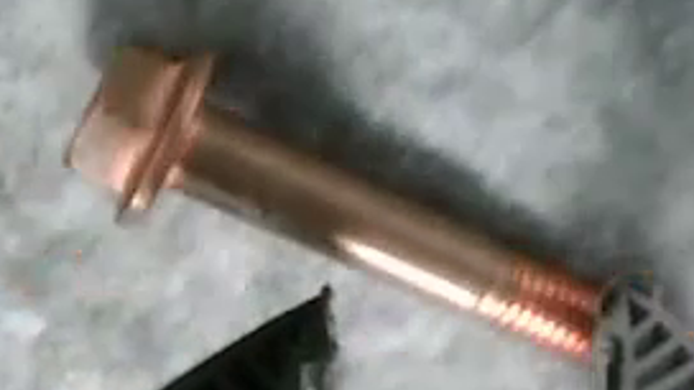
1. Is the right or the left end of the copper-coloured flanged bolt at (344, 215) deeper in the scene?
right
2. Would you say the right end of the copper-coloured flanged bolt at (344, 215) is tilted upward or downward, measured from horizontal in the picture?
down
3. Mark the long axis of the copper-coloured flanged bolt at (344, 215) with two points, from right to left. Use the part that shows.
(599, 330) and (89, 99)
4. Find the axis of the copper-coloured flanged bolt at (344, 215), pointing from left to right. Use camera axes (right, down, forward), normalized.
x=0.90, y=0.41, z=0.15
